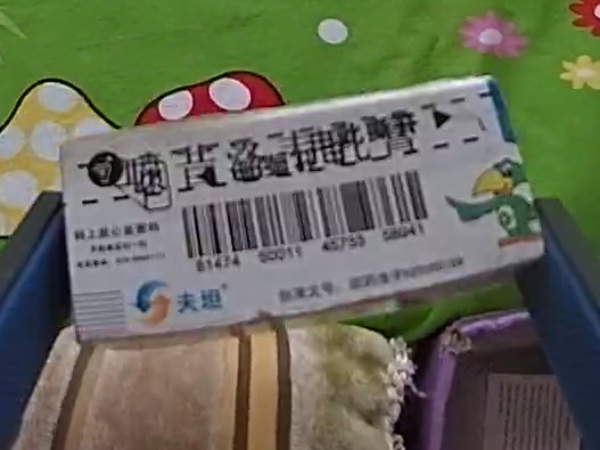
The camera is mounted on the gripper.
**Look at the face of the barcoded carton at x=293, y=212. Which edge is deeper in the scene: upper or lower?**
Upper.

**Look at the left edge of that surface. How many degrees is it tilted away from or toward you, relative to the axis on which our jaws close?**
3 deg toward.

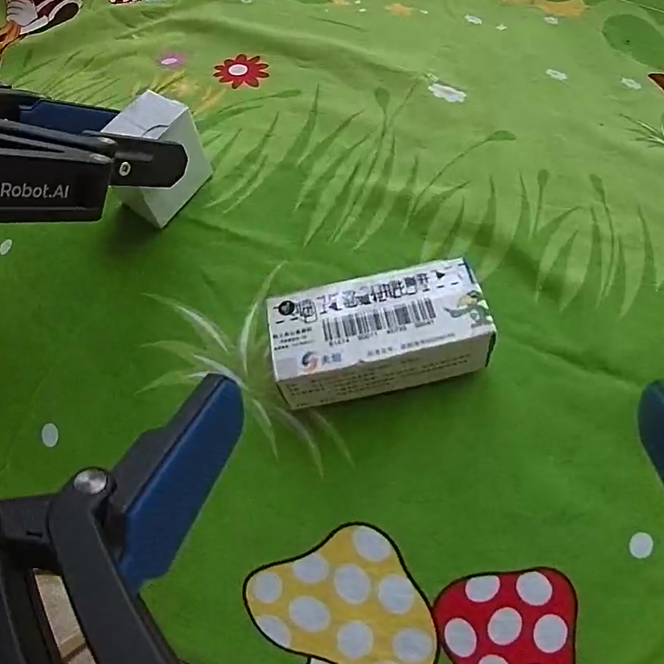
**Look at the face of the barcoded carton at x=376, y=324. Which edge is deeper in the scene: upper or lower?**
Upper.

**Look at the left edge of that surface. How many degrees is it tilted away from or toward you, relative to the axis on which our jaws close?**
2 deg toward.

